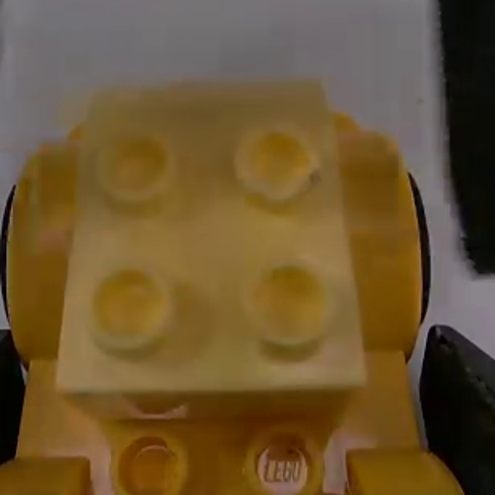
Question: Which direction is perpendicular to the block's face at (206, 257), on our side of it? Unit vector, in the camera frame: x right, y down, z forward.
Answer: x=0.00, y=-0.31, z=-0.95

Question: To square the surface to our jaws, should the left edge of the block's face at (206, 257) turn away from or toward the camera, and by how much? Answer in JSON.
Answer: {"turn": "toward", "degrees": 1}

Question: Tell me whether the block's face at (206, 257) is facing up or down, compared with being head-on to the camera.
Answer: Up.

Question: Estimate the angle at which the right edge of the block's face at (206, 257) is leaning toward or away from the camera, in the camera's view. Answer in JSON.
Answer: {"direction": "toward", "degrees": 3}

